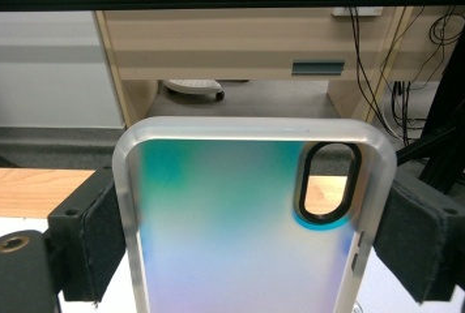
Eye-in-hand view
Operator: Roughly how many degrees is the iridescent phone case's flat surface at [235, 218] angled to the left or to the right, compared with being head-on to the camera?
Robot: 5 degrees right.
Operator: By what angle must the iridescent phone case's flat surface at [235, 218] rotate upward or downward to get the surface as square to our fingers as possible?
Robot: Turn it 6 degrees up.
